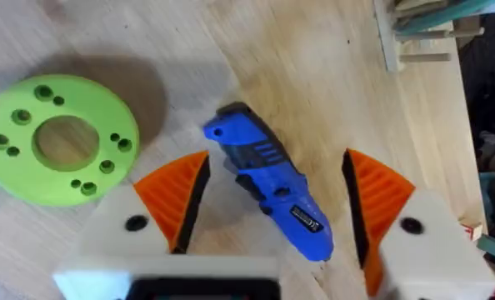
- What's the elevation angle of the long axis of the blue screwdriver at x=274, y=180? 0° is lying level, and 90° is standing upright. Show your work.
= Ends: upper x=222, y=107; lower x=329, y=259
Axis, lower to upper (right, down, forward): (-0.55, -0.77, -0.33)
Up: (0.47, 0.23, -0.86)
Result: 8 deg
